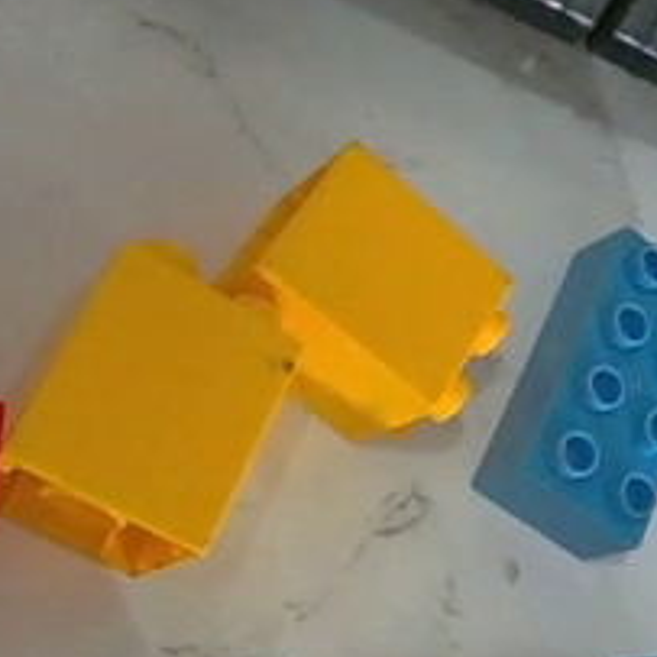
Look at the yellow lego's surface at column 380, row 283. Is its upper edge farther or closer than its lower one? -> Farther.
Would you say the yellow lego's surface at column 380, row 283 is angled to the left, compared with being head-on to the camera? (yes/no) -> No.
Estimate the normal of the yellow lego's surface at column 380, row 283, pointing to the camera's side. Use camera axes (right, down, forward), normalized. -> (0.41, -0.27, -0.87)
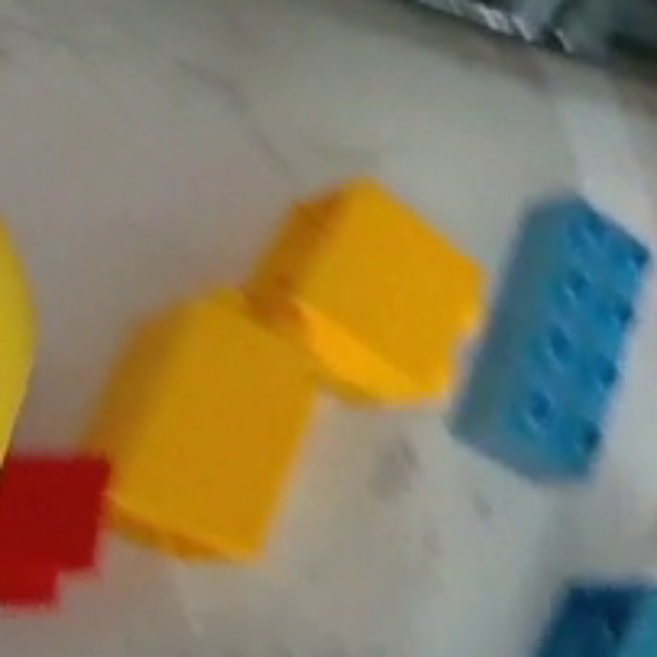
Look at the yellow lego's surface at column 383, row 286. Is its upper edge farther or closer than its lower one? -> Farther.
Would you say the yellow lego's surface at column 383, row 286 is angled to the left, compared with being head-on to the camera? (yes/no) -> No.
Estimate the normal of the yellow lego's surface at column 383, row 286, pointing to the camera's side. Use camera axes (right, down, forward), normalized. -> (0.49, -0.11, -0.86)
